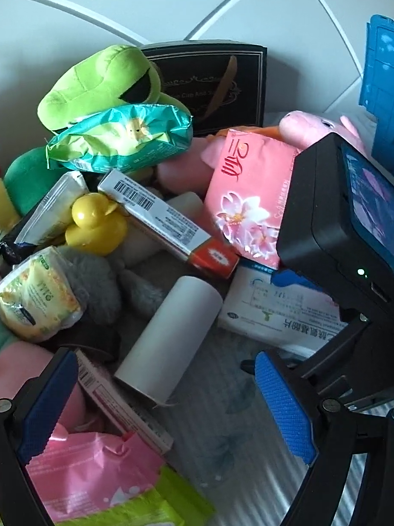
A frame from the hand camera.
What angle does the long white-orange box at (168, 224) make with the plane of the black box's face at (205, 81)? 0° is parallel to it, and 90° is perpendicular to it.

32 degrees.

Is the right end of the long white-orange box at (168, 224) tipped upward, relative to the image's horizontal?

No.

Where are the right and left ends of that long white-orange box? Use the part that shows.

(231, 274) and (103, 176)

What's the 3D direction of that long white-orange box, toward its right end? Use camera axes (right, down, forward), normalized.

[0.77, 0.60, 0.23]

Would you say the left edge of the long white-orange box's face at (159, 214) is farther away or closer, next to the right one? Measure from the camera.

Closer.

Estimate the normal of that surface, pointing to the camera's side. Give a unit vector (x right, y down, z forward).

[0.33, -0.04, -0.94]

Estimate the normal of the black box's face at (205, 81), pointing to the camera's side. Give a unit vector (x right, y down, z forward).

[0.35, 0.68, -0.65]

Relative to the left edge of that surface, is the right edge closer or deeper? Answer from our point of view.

Deeper.

